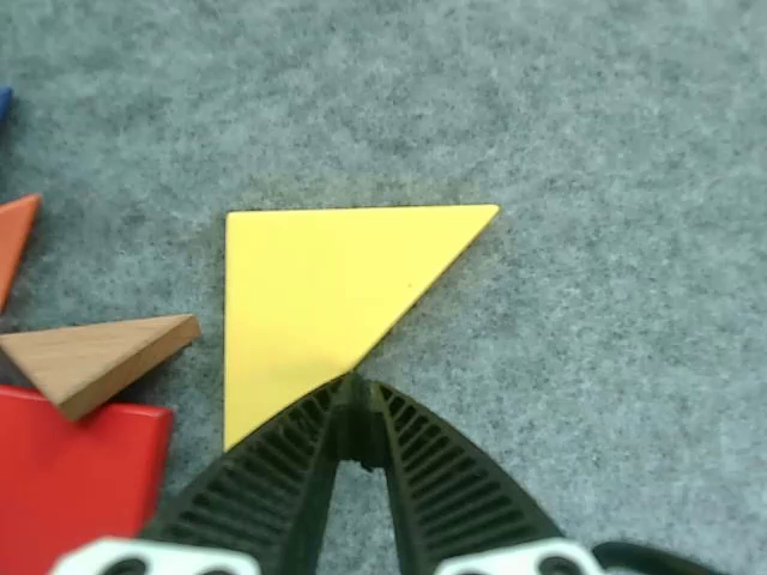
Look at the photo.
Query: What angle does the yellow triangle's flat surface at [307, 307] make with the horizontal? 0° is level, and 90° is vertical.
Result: 3 degrees
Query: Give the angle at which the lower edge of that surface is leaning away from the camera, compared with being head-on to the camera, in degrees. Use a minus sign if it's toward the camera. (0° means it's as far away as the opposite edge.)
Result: -7
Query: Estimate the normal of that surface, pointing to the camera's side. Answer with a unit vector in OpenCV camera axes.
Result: [-0.04, -0.16, -0.99]
